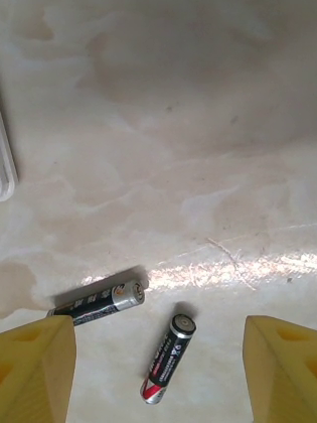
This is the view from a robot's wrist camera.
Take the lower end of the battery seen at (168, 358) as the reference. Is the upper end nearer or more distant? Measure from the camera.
nearer

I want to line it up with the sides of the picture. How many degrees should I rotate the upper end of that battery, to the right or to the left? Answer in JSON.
{"turn": "left", "degrees": 26}

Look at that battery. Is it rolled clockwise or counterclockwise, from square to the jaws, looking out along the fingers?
CW

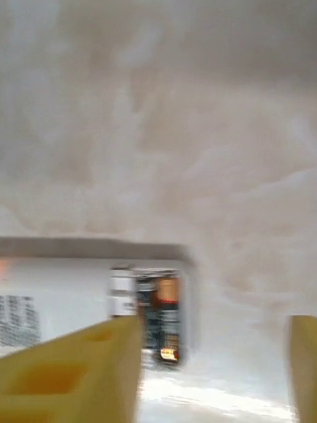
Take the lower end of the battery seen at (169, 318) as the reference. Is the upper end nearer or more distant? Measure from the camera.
nearer

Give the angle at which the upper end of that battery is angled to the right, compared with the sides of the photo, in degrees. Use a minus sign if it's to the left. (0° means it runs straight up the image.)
-1

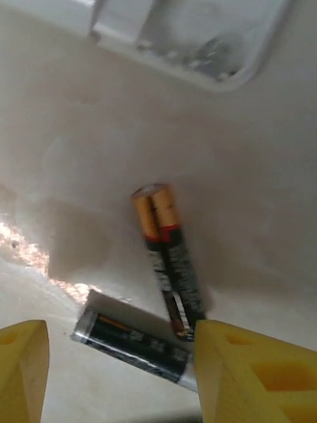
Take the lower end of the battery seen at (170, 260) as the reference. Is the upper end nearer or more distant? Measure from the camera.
nearer

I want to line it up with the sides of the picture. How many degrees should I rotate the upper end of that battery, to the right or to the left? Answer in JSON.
{"turn": "right", "degrees": 17}

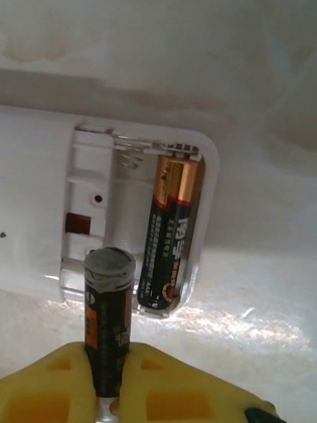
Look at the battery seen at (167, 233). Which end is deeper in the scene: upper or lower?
the lower end

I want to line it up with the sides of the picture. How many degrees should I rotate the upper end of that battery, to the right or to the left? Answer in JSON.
{"turn": "left", "degrees": 9}

